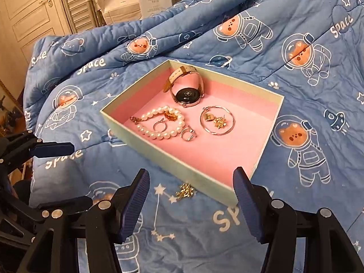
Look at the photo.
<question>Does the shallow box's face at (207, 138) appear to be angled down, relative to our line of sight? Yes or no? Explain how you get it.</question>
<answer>Normal (right, down, forward): (-0.10, -0.58, -0.81)
Result: no</answer>
